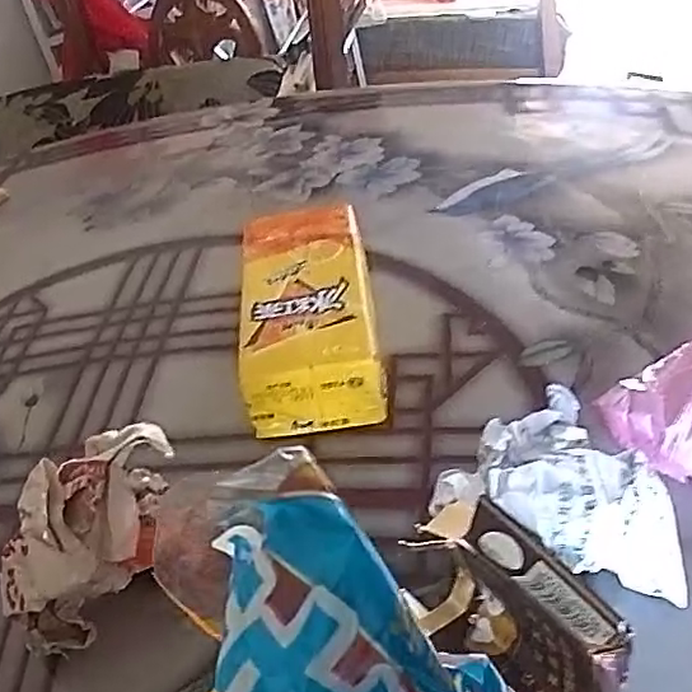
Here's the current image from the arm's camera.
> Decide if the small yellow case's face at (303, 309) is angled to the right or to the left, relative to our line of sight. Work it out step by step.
Normal (right, down, forward): (-0.13, -0.77, -0.62)
Result: left
